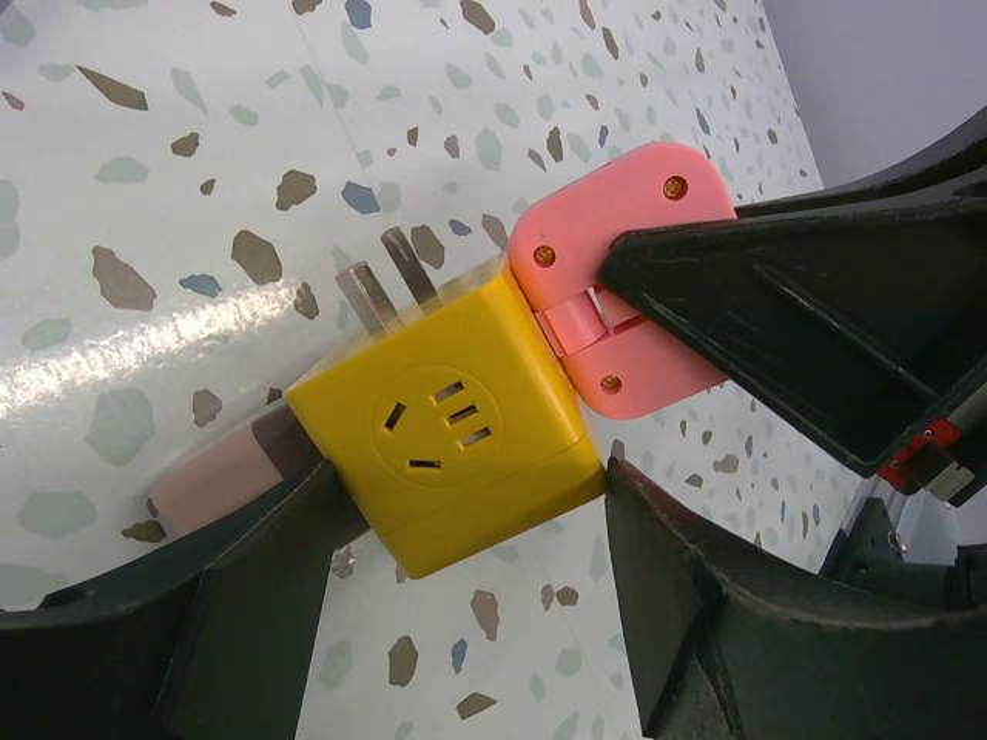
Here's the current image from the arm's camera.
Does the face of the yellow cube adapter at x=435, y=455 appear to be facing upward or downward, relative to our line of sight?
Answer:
Downward
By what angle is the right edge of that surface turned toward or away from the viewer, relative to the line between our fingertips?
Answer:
Toward the viewer by 2°
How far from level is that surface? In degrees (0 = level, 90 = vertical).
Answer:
48°
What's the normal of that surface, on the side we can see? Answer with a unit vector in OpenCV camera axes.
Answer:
(-0.04, 0.20, -0.98)
